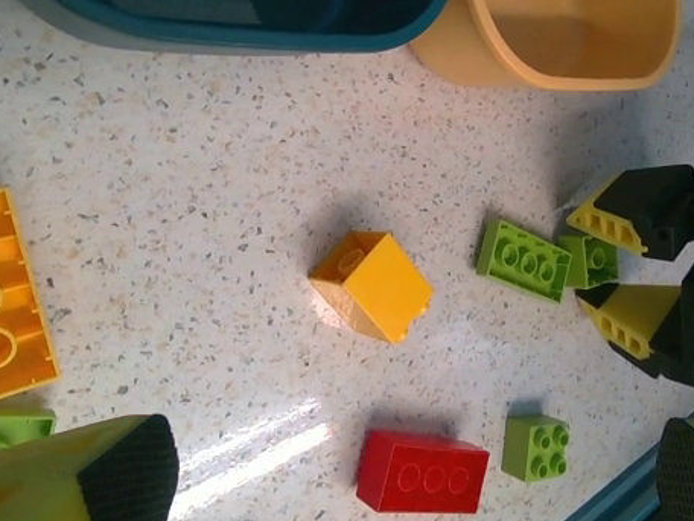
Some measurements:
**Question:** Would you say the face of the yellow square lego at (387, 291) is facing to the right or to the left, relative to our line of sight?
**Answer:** Right

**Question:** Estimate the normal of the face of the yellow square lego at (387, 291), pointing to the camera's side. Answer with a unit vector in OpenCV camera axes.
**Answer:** (0.49, 0.07, -0.87)

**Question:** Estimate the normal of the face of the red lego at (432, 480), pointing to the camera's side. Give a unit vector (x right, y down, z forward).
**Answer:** (0.48, 0.05, -0.87)

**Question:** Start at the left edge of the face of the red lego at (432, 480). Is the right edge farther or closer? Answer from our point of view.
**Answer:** Farther

